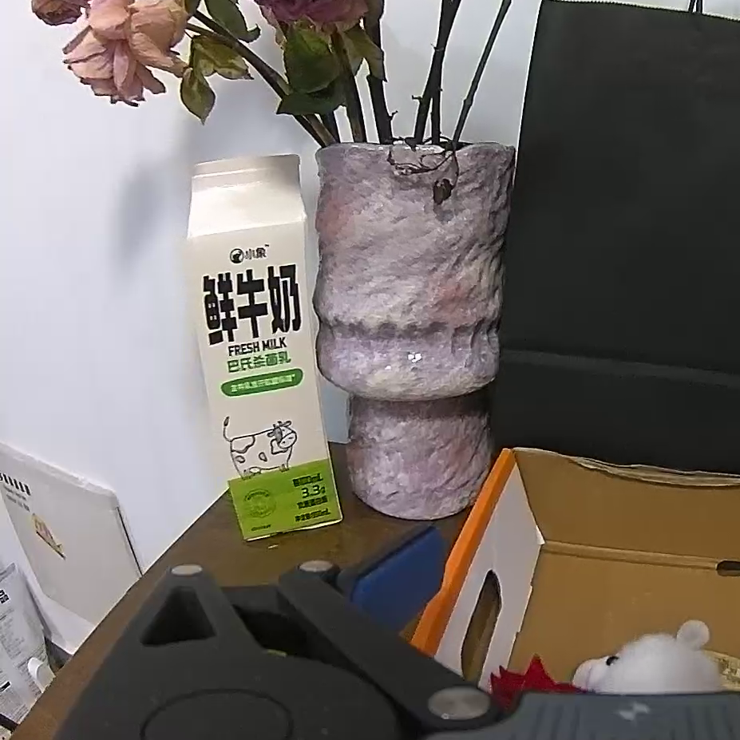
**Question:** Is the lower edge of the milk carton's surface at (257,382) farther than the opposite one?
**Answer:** Yes

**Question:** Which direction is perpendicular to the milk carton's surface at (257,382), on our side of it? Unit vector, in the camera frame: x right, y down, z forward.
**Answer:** [0.20, 0.32, -0.93]

